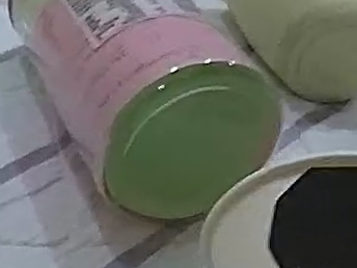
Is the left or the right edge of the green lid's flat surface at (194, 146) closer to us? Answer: the left edge
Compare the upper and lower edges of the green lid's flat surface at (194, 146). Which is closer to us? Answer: the upper edge
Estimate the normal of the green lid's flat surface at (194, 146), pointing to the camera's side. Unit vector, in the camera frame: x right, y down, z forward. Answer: [0.39, 0.56, -0.73]
